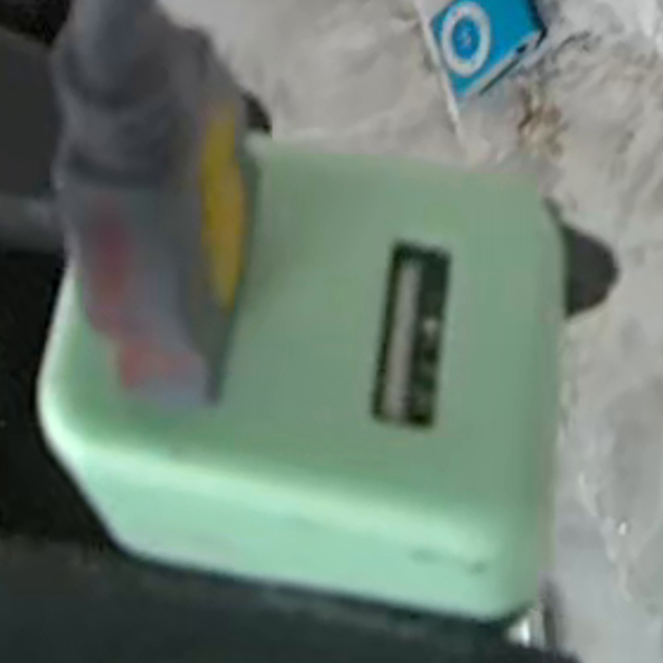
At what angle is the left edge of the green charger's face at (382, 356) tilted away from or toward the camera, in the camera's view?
toward by 8°
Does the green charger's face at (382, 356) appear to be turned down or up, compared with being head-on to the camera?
up
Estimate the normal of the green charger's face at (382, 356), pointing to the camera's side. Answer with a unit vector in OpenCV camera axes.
x=0.11, y=-0.21, z=-0.97
